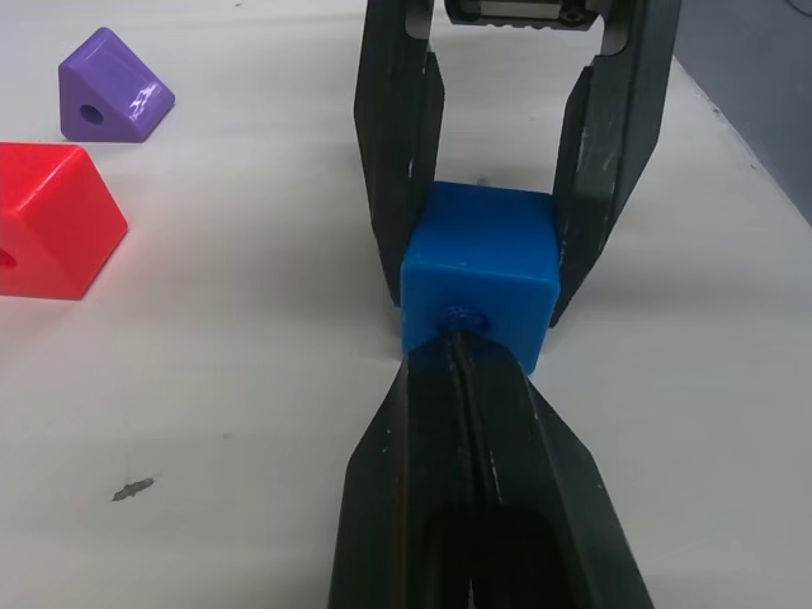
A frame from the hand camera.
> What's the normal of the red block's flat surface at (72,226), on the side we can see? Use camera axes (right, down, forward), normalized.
x=0.99, y=0.10, z=-0.13
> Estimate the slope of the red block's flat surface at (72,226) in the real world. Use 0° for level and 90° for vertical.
90°.
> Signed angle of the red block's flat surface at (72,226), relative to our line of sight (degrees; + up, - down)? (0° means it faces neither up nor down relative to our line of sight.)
-4
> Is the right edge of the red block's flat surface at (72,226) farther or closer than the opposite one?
Farther.
